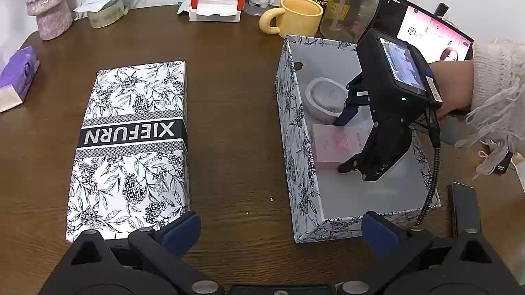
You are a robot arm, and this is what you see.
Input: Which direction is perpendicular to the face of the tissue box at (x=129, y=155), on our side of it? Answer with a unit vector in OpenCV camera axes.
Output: [0.14, -0.53, -0.84]
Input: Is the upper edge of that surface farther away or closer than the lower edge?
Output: Farther away.
